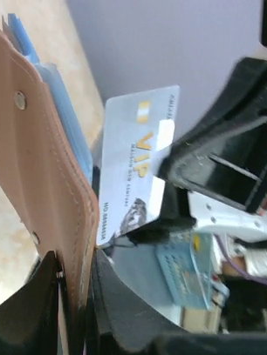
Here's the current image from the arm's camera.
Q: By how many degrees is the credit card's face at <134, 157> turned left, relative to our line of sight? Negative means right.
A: -45
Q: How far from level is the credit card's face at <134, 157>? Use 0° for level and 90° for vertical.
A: 41°.
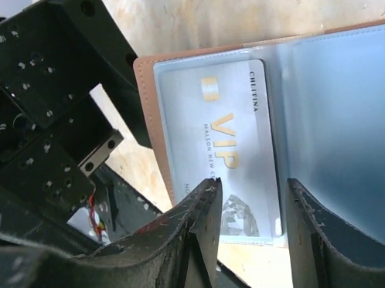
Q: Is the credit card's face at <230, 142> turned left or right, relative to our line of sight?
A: Left.
